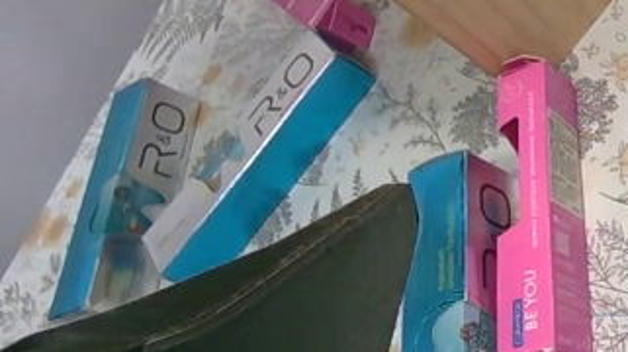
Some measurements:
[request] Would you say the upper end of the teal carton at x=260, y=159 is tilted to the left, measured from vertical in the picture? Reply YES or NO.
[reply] NO
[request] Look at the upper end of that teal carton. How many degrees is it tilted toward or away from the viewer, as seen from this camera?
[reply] Toward by 16°.
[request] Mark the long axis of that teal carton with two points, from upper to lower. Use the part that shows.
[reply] x=345, y=52 and x=165, y=277
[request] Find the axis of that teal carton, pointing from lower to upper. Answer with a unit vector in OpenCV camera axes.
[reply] x=0.58, y=-0.78, z=-0.25
